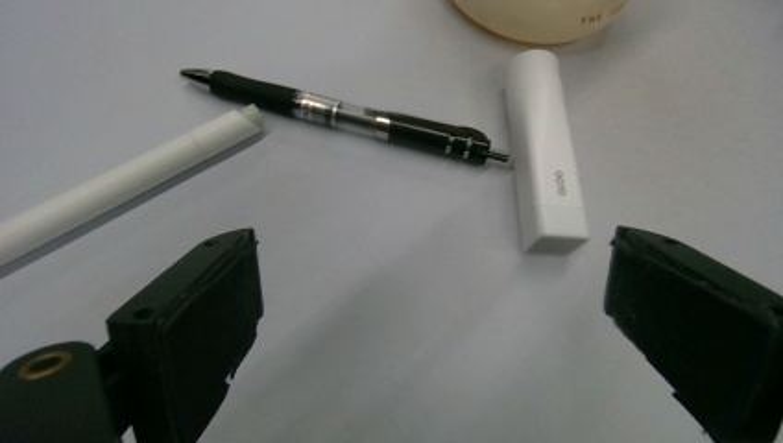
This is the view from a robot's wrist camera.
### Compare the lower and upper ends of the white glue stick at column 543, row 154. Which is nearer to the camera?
the lower end

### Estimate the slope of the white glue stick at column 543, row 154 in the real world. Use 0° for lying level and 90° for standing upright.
2 degrees

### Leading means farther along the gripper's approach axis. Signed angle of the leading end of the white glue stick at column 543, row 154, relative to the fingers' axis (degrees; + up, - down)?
49

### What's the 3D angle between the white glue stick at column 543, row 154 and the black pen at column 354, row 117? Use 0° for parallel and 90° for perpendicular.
77 degrees

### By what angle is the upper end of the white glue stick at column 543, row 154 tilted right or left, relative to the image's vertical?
left by 8 degrees

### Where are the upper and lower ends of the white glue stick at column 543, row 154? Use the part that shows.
column 528, row 51 and column 557, row 254

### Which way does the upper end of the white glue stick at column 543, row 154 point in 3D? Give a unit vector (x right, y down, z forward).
(0.03, -0.92, 0.40)

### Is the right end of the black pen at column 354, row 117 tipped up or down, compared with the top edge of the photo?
down

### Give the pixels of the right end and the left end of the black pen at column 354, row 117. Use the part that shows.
column 509, row 156 and column 181, row 76

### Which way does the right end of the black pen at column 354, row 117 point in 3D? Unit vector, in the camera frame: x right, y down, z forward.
(0.97, 0.25, -0.05)

